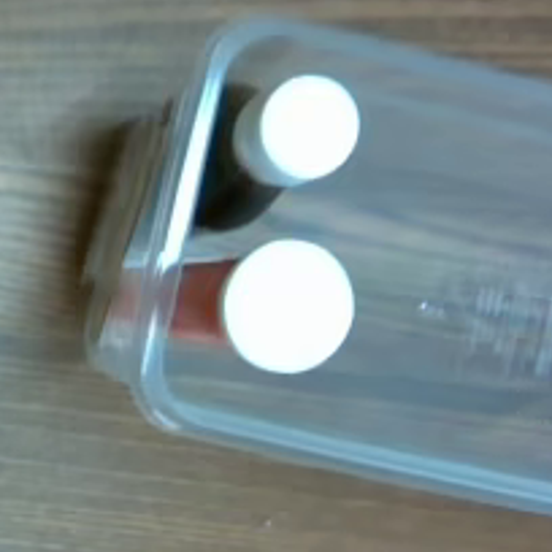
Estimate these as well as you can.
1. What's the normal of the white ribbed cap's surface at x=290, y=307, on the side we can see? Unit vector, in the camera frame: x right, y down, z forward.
x=0.42, y=-0.01, z=-0.91
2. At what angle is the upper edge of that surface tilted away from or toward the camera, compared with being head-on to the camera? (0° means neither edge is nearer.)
toward the camera by 2°
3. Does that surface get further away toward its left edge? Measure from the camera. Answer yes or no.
no
